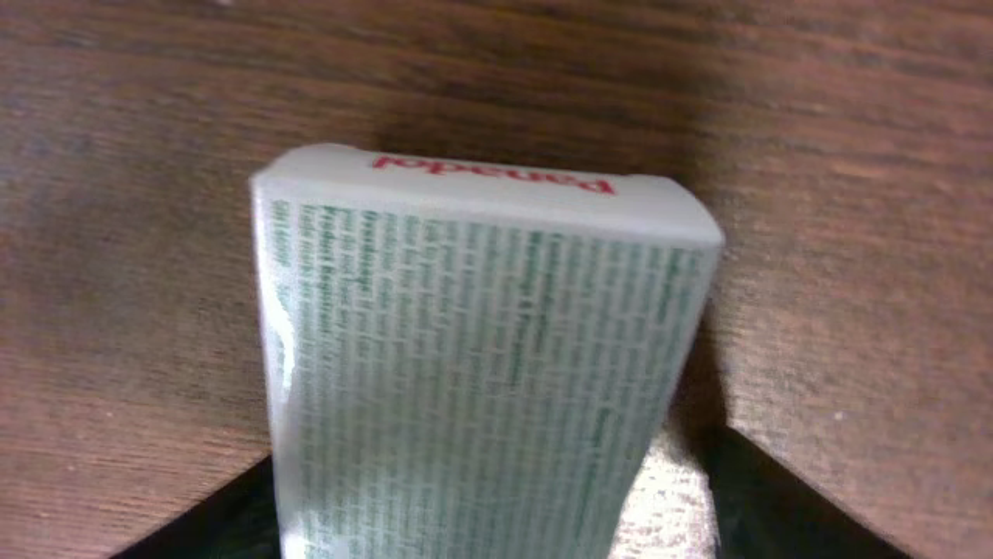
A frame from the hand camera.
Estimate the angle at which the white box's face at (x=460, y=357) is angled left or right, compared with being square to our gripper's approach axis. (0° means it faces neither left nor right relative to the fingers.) 1 deg left
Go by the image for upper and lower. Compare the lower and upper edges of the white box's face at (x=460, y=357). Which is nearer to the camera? upper
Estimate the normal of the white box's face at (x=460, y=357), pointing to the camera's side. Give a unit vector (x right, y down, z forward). (-0.02, 0.35, -0.94)
